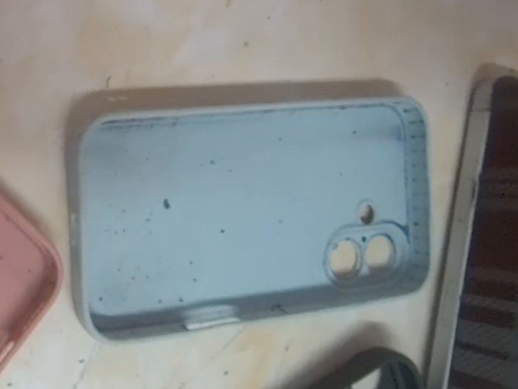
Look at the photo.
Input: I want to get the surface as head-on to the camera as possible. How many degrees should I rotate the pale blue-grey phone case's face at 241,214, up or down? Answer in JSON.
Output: {"turn": "up", "degrees": 8}
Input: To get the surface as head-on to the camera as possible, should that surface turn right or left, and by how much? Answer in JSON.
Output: {"turn": "left", "degrees": 39}
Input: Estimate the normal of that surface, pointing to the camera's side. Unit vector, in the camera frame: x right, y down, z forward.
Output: x=0.65, y=0.08, z=-0.76
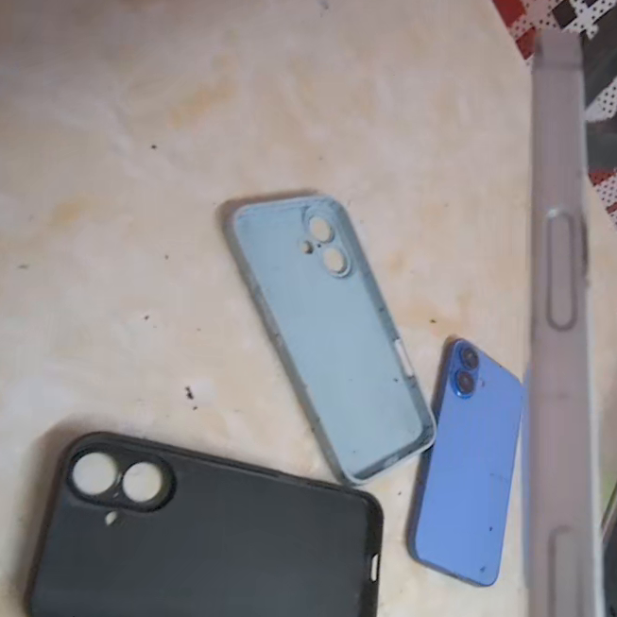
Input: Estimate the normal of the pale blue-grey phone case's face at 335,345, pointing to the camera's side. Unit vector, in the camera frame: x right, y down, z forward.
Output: x=0.52, y=-0.34, z=-0.79
